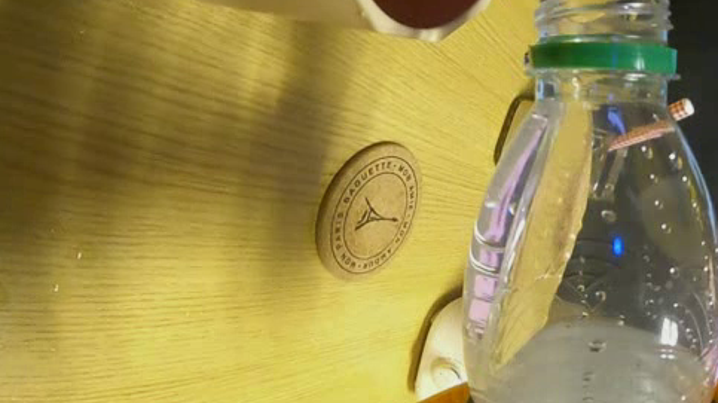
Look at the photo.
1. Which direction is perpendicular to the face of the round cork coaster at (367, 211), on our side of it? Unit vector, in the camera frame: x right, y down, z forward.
(0.72, 0.11, -0.69)
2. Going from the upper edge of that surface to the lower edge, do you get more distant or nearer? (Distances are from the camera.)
more distant
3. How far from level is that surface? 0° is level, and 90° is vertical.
3 degrees
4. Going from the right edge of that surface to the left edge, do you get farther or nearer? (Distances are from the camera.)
nearer
